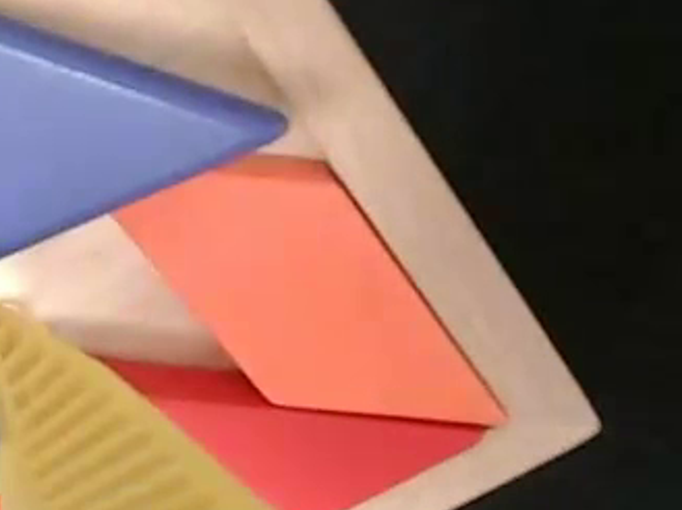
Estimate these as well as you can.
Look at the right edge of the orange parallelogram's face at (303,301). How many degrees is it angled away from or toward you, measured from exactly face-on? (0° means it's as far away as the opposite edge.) Away by 15 degrees.
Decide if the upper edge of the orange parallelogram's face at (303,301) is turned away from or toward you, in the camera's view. Toward.
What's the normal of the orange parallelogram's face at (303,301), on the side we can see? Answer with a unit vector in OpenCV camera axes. (0.26, 0.49, -0.83)
